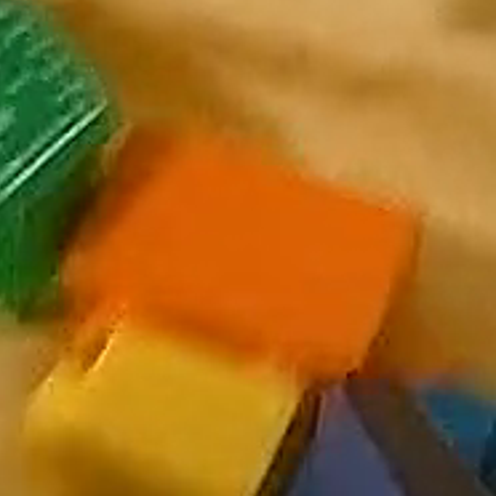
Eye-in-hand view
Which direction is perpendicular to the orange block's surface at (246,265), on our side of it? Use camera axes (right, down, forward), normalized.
[0.08, -0.64, -0.76]
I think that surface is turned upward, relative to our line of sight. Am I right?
Yes.
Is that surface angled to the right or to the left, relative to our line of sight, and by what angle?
6 degrees to the right.
